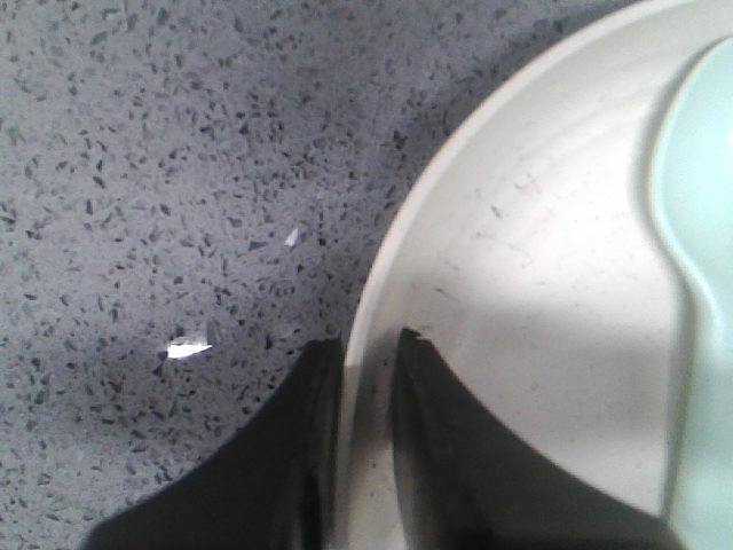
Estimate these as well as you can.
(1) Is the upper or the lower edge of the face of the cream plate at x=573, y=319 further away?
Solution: the lower edge
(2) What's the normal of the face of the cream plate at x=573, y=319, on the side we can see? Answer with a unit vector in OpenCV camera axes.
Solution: [0.04, 0.15, -0.99]
